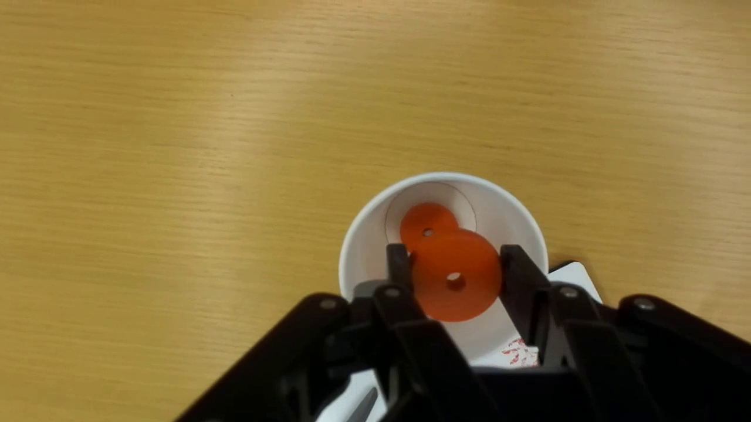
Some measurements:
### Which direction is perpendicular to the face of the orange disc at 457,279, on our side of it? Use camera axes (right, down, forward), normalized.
(-0.09, 0.04, -0.99)

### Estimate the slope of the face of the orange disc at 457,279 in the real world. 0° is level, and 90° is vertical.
6 deg.

